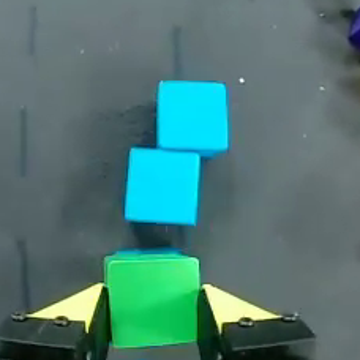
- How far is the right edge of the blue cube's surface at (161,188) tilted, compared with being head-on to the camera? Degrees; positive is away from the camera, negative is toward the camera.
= 3
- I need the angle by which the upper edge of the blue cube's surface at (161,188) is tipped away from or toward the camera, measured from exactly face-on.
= 2 deg away from the camera
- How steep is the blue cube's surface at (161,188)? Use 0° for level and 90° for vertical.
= 1 deg
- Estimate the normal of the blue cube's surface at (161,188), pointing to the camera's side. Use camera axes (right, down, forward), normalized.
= x=0.11, y=-0.06, z=-0.99
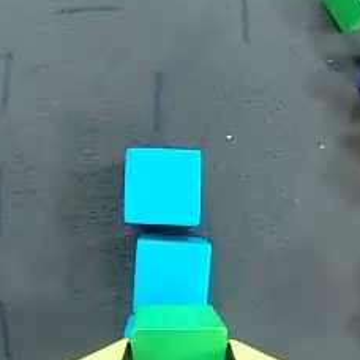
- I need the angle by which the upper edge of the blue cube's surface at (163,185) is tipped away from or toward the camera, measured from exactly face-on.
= 6 deg away from the camera
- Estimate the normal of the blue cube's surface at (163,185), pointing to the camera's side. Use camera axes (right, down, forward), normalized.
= x=0.06, y=-0.12, z=-0.99
